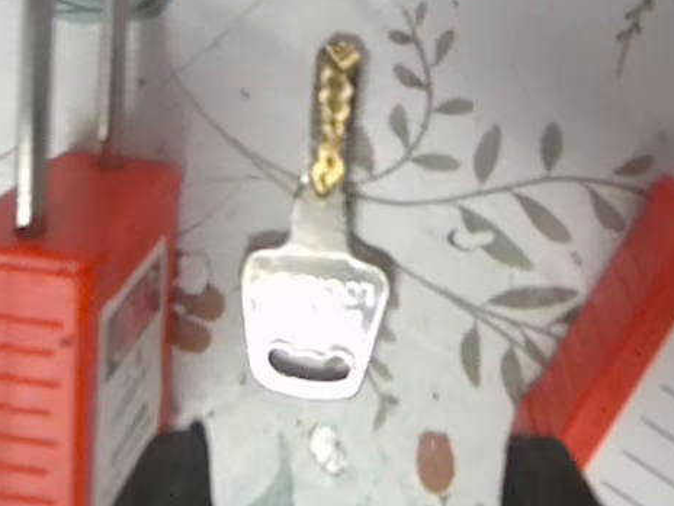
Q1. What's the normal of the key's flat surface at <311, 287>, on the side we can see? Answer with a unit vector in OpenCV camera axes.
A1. (-0.11, 0.38, -0.92)

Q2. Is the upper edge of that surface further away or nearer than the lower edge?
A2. Nearer.

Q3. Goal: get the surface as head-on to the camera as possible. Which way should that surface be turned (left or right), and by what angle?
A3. Turn it 8 deg right.

